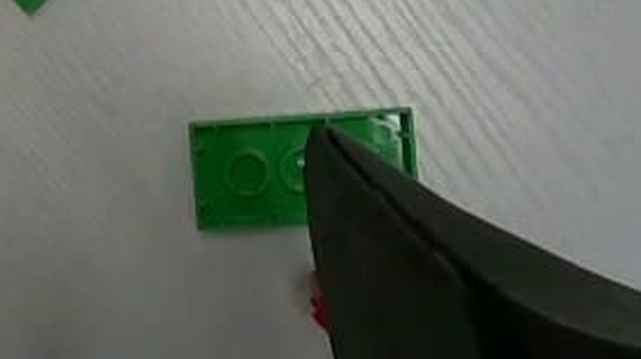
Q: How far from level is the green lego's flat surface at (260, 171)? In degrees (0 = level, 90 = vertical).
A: 6°
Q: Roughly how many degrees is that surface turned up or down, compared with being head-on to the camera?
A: up by 1°
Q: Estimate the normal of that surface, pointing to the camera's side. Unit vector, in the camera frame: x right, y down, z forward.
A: (0.03, -0.01, -1.00)
